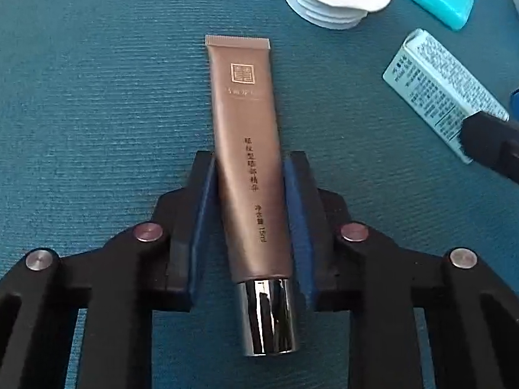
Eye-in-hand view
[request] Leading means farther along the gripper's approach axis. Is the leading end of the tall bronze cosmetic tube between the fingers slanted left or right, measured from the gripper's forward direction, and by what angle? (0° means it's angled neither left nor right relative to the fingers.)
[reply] Left by 7 degrees
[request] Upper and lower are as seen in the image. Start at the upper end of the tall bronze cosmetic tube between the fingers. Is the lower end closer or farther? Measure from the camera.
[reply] Closer
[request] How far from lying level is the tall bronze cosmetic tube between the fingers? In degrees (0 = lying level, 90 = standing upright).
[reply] 1 degree
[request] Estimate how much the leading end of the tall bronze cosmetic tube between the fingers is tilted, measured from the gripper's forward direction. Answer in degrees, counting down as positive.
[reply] -36
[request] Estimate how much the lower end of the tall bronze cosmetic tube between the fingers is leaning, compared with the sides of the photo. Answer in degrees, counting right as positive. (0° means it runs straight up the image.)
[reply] 7
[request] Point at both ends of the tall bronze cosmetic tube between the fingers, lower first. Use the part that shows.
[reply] [272, 354] and [233, 32]
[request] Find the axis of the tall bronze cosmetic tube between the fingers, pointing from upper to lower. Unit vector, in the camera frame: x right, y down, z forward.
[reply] (0.12, 0.94, -0.32)
